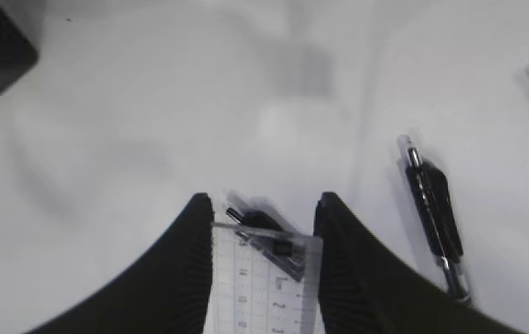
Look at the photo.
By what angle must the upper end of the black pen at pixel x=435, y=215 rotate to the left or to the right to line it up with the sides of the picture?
turn it right by 18°
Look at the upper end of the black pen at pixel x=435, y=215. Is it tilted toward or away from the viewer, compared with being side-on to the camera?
toward
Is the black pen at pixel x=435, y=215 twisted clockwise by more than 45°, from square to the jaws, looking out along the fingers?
no
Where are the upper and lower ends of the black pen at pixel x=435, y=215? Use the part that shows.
x=409, y=135 and x=465, y=305
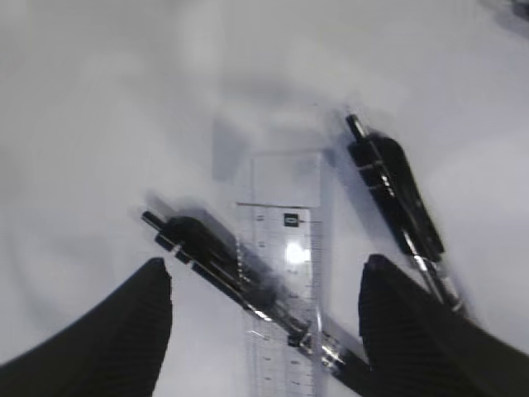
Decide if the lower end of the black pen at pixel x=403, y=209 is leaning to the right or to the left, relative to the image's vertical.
right
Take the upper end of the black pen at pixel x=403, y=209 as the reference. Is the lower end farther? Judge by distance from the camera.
yes
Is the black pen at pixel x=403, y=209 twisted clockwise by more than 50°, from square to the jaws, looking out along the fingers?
no
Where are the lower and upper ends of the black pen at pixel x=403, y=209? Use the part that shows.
x=456, y=317 and x=355, y=112
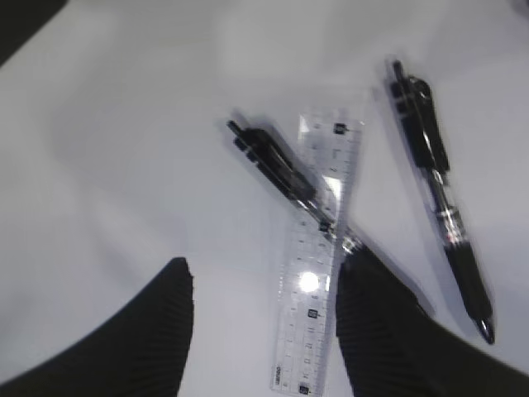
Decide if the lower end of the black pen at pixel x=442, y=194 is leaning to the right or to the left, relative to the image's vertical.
right
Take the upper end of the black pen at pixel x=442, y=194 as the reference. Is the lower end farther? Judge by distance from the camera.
yes
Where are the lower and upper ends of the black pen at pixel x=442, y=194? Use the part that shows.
x=487, y=344 and x=401, y=59
